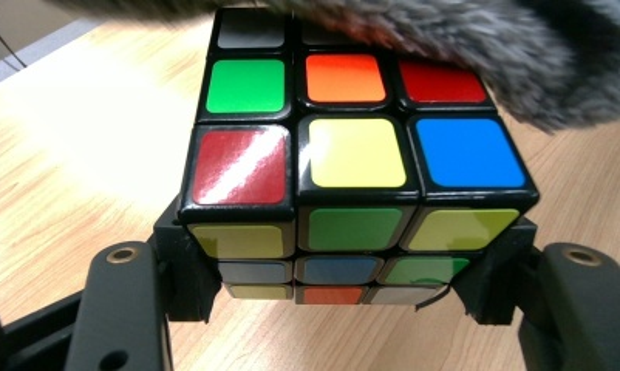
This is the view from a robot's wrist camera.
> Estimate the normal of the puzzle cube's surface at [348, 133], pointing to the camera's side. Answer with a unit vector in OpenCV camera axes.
[0.01, -0.46, -0.89]
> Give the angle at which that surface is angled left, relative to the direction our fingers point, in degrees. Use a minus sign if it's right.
3
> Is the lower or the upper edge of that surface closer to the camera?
lower
